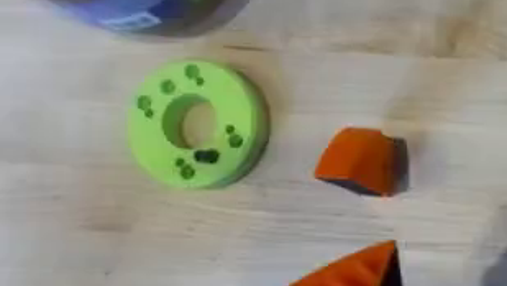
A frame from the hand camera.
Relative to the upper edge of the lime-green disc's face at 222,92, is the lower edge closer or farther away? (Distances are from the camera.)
closer
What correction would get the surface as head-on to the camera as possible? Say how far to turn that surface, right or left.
turn it 28° right
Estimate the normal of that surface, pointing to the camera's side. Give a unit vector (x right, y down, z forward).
x=-0.43, y=-0.18, z=-0.88
